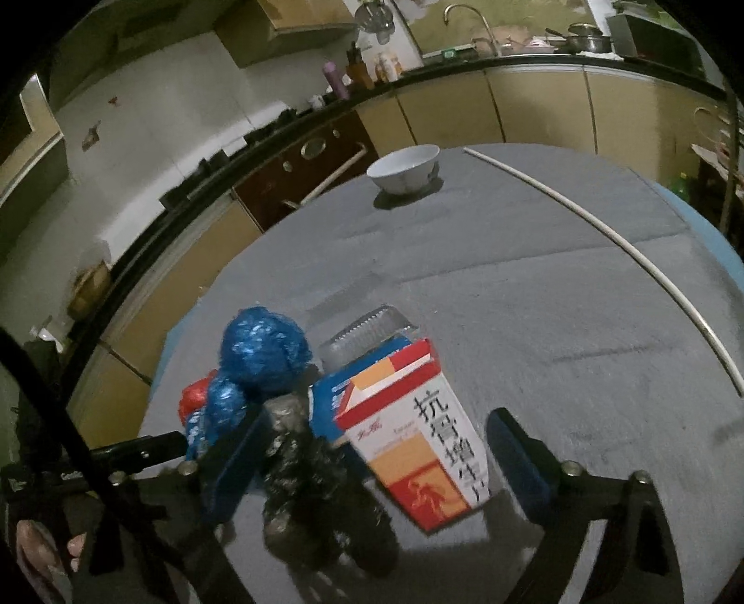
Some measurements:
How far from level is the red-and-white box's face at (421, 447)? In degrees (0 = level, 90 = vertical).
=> 50 deg.
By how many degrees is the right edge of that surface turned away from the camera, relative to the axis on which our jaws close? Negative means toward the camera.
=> 3
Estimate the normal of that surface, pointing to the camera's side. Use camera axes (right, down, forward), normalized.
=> x=0.04, y=-0.05, z=-1.00
